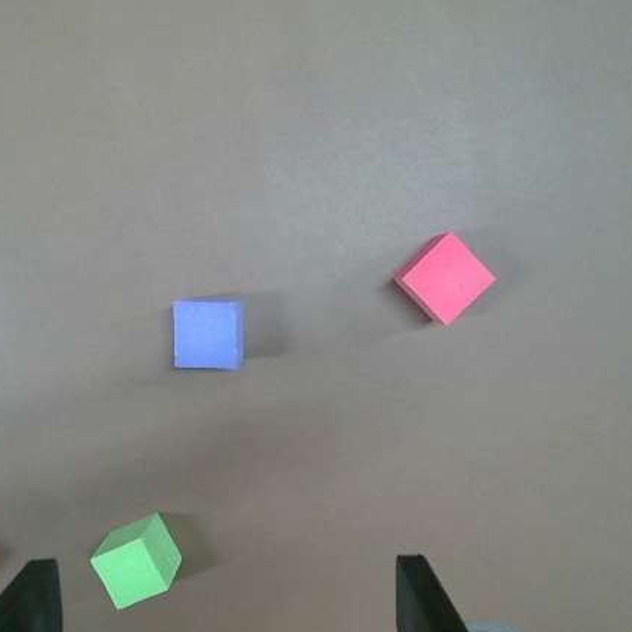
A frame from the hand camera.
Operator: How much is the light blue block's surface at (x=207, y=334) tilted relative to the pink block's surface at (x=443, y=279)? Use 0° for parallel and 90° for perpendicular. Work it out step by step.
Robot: Normal (right, down, forward): [-0.07, 0.08, -0.99]
Other normal: [-0.03, 0.03, -1.00]
Result: 4 deg.
